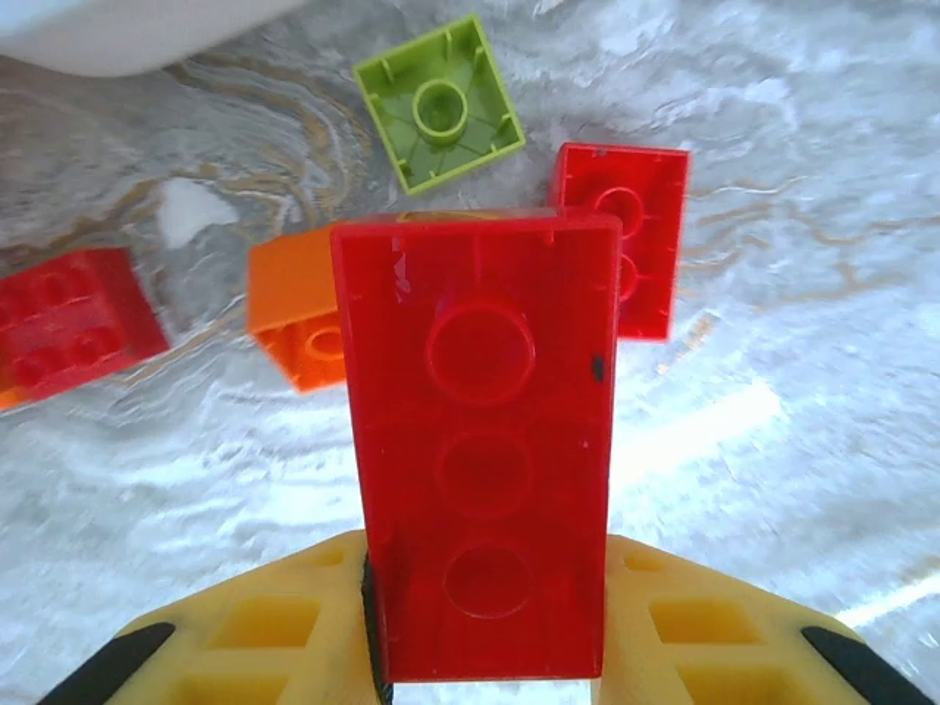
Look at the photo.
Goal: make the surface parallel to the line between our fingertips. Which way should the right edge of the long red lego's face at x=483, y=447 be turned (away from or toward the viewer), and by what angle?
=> turn it toward the viewer by 1°
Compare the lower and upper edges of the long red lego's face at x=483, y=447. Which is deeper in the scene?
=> the lower edge
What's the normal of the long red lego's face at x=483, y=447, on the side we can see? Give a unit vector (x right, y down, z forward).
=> [-0.01, 0.26, -0.96]
